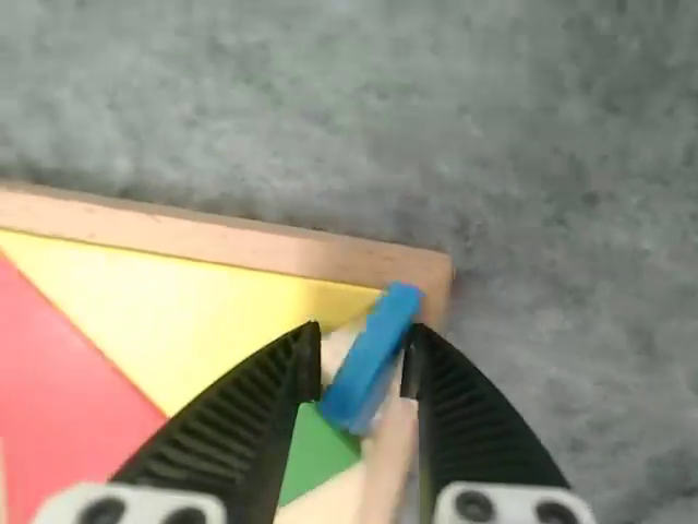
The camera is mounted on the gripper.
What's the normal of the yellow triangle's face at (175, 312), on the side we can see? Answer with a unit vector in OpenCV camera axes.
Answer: x=-0.03, y=0.30, z=-0.95
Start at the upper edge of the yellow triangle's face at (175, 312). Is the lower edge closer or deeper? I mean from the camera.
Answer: deeper
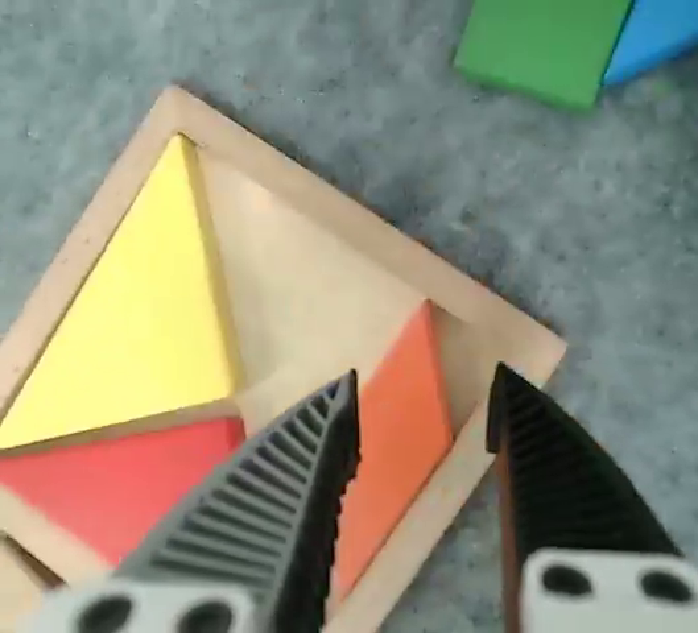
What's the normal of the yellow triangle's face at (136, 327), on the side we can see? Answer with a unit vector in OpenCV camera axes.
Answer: x=-0.24, y=-0.07, z=-0.97
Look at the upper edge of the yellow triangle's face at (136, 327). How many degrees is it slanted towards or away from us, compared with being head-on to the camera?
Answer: away from us by 4 degrees
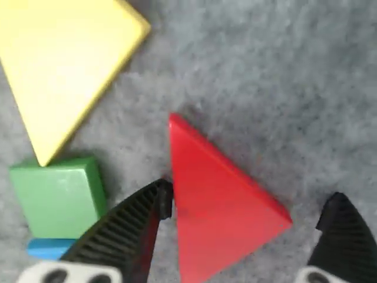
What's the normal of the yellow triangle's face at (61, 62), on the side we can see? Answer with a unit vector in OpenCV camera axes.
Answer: x=-0.10, y=0.45, z=-0.89
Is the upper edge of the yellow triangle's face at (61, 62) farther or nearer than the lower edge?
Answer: nearer
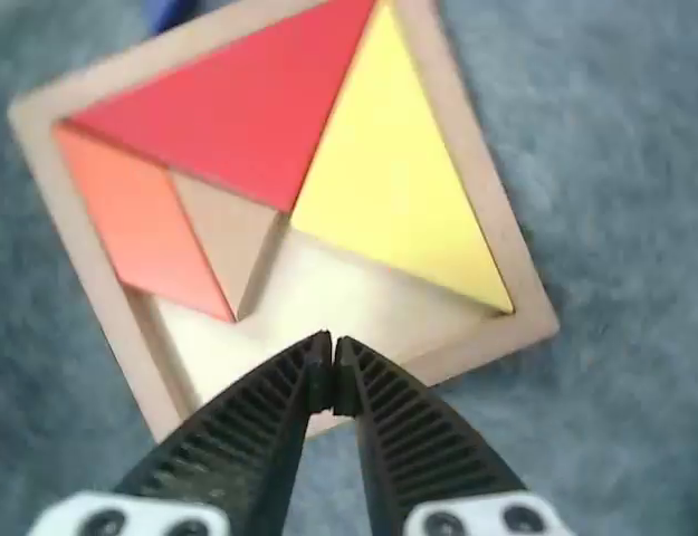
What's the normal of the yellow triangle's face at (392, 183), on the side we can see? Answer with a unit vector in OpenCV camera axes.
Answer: x=-0.03, y=0.04, z=-1.00
